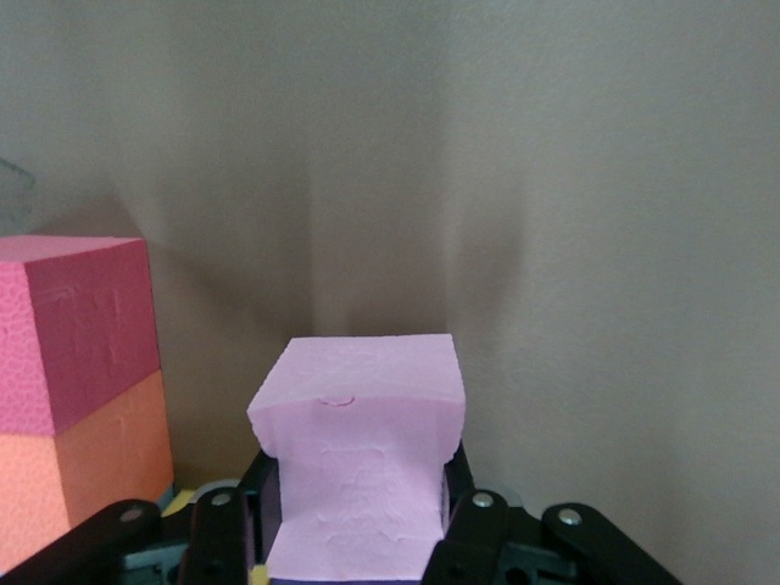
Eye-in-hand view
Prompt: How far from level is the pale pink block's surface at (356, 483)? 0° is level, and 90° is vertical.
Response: 5 degrees.

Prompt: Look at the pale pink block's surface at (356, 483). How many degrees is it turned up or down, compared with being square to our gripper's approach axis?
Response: 6 degrees down.

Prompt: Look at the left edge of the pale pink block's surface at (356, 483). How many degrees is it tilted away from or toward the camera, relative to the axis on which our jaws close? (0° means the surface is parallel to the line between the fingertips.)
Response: 2 degrees away.

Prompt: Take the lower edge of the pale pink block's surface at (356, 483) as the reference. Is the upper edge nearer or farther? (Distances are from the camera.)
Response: Nearer.

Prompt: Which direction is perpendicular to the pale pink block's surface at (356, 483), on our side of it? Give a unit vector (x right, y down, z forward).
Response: x=-0.04, y=0.19, z=-0.98

